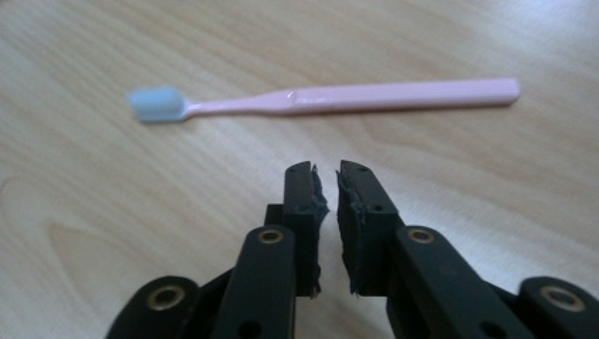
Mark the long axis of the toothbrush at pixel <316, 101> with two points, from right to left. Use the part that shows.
<518, 89> and <130, 113>
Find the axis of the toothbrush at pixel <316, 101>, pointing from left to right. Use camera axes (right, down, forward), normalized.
x=0.99, y=-0.04, z=-0.10
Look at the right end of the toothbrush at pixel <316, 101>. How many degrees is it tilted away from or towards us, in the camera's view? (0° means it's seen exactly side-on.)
2 degrees towards
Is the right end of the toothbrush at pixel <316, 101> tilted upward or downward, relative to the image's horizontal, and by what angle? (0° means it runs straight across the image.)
3 degrees up
